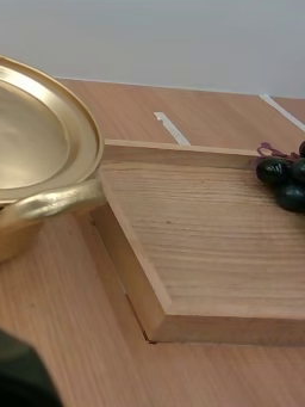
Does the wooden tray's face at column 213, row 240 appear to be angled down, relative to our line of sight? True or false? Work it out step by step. Normal (right, down, forward): [0.38, -0.73, -0.57]
Result: False.
